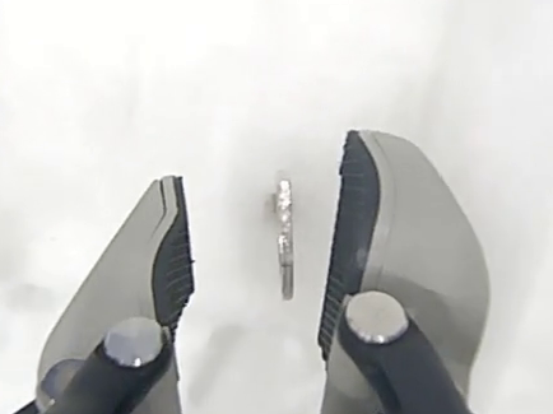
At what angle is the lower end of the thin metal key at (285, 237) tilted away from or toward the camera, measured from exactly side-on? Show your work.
Ends: lower (288, 300); upper (282, 175)
Axis, upper to lower (right, down, forward): [0.06, 0.97, 0.23]
Result: Away by 16°
